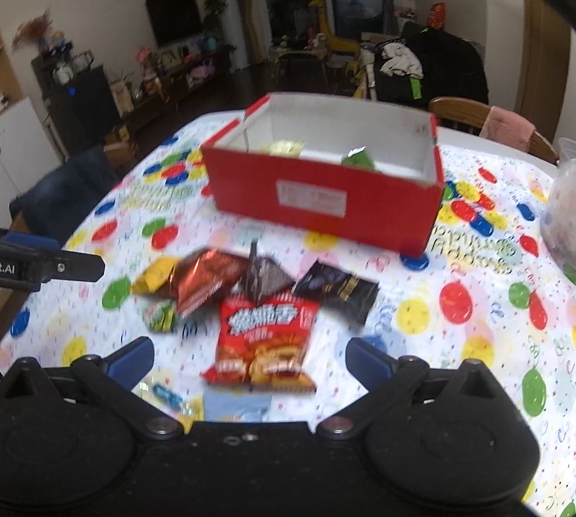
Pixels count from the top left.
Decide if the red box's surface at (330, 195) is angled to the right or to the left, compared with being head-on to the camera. Left
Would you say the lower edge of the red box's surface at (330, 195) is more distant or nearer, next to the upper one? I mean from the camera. More distant
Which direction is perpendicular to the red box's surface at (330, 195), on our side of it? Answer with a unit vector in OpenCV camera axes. [-0.37, 0.75, -0.55]
